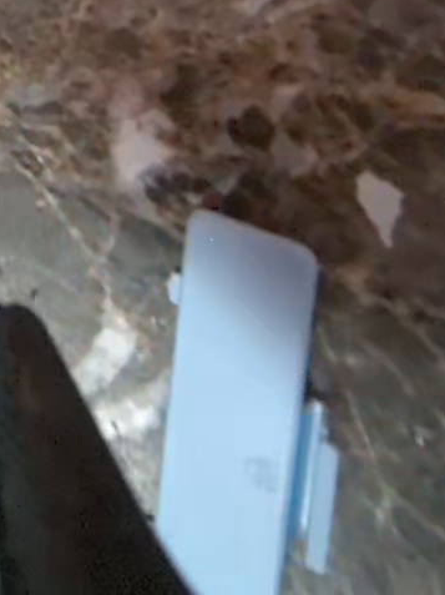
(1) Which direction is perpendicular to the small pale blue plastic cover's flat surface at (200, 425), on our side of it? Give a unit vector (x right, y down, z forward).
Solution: (-0.34, 0.33, -0.88)
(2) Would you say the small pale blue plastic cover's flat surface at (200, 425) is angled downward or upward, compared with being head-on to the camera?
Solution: Down
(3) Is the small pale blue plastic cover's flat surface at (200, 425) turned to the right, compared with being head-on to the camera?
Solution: No
